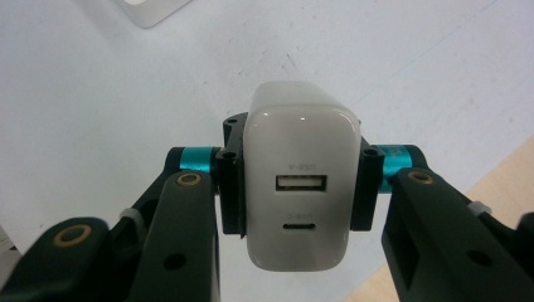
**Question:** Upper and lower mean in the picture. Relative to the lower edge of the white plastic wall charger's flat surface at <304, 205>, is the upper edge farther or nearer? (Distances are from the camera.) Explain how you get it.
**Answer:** Normal (right, down, forward): [-0.01, 0.34, -0.94]
Result: nearer

